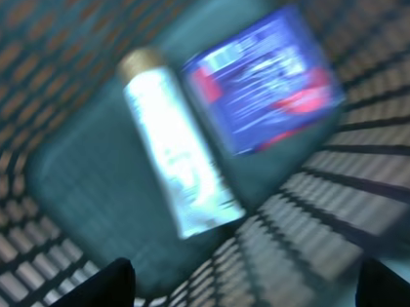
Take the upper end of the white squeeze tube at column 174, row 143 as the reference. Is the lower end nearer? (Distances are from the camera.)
yes
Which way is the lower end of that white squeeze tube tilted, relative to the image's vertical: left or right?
right
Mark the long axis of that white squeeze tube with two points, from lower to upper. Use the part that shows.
column 207, row 232 and column 140, row 49
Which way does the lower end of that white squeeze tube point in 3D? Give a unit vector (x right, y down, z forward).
(0.34, 0.94, -0.07)
